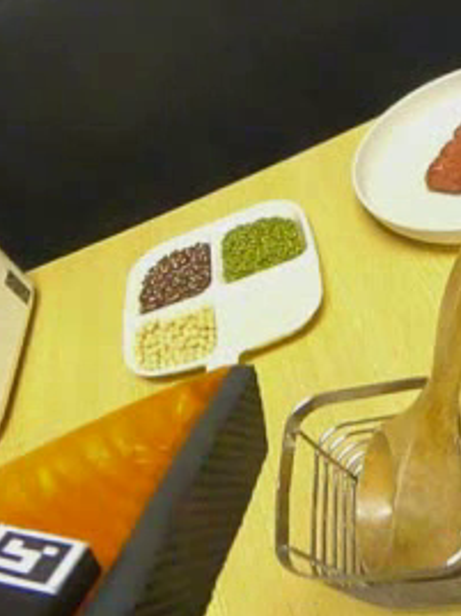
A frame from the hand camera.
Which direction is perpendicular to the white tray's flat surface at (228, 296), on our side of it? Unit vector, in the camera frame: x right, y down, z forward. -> [-0.48, -0.61, -0.63]
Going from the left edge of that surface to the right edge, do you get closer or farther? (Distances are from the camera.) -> Closer
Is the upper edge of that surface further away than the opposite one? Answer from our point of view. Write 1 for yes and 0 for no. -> 1
